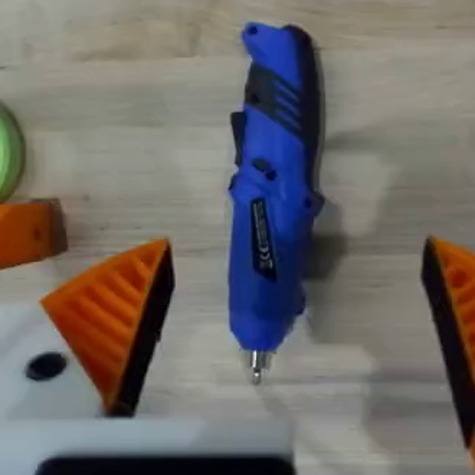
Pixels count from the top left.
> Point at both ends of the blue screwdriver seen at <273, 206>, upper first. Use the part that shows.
<288, 25> and <258, 383>
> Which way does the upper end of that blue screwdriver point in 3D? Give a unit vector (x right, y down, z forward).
(0.08, -1.00, -0.05)
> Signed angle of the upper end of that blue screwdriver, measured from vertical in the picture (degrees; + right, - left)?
5
